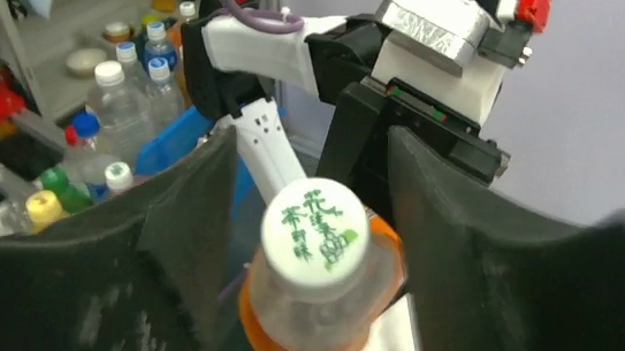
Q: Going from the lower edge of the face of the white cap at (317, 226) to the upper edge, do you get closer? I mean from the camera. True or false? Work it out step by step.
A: Normal (right, down, forward): x=0.01, y=-0.63, z=-0.78
Result: false
